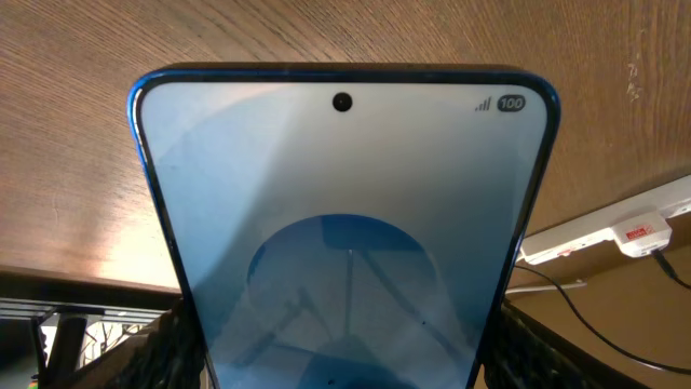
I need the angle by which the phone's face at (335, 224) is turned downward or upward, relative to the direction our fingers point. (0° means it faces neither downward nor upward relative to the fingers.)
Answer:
down by 2°
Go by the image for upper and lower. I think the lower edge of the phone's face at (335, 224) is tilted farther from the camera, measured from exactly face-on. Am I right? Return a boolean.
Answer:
true
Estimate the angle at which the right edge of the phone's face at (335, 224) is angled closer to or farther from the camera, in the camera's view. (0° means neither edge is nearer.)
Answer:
closer by 3°
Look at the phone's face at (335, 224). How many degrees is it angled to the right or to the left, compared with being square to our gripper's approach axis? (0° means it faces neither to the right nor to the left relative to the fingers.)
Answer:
left by 1°
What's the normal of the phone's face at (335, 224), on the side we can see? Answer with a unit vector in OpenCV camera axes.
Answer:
x=-0.02, y=0.47, z=-0.88
